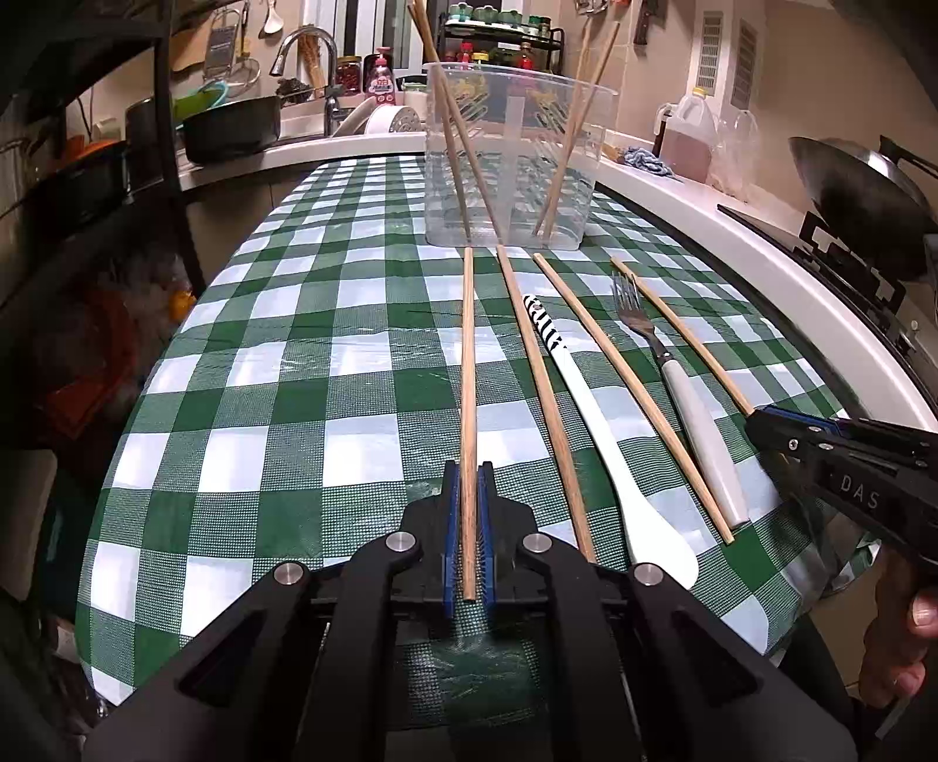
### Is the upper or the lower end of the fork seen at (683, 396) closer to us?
The lower end

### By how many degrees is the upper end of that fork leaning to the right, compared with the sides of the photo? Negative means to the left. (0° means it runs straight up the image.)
-28

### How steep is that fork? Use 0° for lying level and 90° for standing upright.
3°

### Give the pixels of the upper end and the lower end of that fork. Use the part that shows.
(608, 276) and (742, 524)

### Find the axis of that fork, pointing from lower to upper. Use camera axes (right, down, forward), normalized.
x=0.01, y=-0.66, z=0.75

